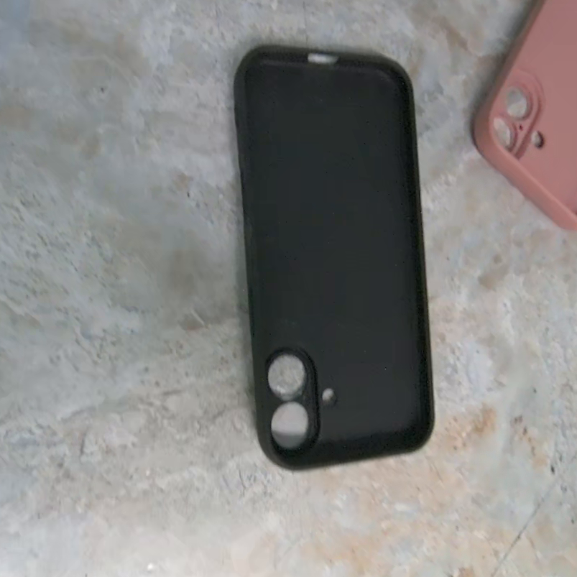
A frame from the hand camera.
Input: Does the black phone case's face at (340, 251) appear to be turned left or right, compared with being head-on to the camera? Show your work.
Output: Normal (right, down, forward): x=0.29, y=-0.12, z=-0.95
Result: Right.
